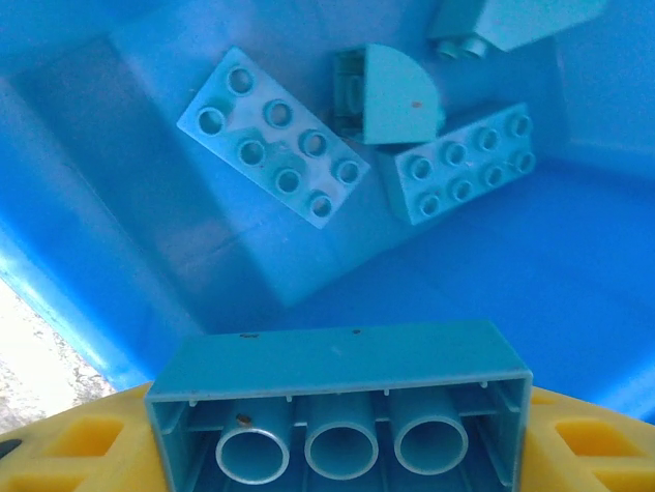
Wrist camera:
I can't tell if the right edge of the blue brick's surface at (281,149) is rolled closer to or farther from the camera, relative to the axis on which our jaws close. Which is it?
Farther.
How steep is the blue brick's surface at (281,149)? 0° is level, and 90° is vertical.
1°.
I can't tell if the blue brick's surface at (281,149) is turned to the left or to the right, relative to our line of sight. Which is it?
Right.
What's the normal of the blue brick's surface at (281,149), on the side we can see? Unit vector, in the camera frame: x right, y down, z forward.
(0.27, 0.37, -0.89)
